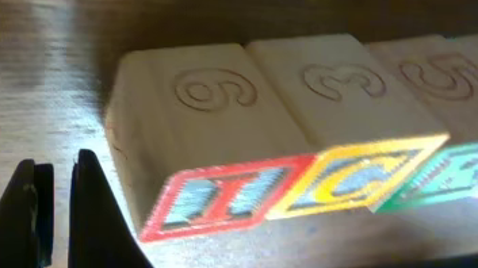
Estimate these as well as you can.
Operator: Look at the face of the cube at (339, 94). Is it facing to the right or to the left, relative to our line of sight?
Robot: Right
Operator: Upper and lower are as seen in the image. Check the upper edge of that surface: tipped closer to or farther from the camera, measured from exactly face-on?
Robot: Farther
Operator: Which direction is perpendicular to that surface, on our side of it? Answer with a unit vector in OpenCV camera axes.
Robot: [0.34, -0.58, -0.74]
